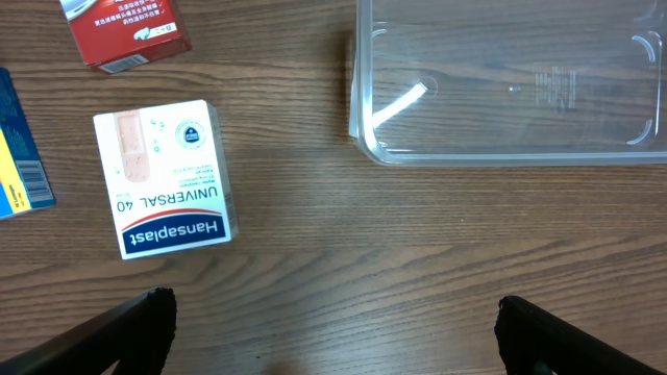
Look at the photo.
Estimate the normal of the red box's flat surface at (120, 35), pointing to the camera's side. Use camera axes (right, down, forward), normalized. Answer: x=0.08, y=0.10, z=-0.99
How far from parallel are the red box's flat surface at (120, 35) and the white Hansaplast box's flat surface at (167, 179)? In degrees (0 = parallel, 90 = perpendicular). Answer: 3 degrees
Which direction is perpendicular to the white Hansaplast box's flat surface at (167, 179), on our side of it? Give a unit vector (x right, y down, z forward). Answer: x=0.11, y=0.06, z=-0.99
